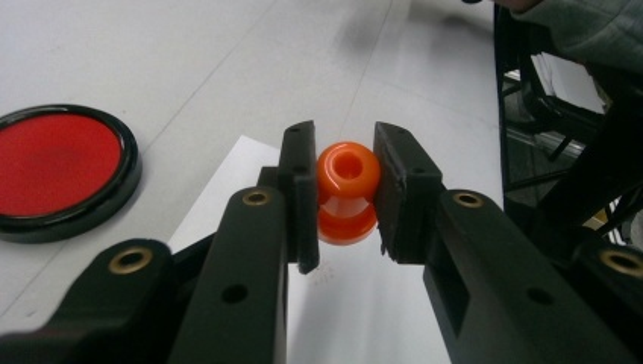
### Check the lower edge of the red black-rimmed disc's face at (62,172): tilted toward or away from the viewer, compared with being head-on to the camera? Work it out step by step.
Normal (right, down, forward): x=0.20, y=-0.55, z=-0.81
Result: Toward the viewer

